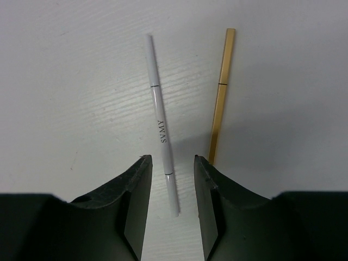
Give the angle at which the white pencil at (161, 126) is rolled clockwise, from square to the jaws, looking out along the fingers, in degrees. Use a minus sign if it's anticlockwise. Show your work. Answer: Ends: upper (147, 34); lower (176, 216)
Axis, lower to upper (right, down, forward): x=-0.15, y=-0.98, z=-0.15
Fingers: x=0.00, y=-0.76, z=0.65
Result: -11
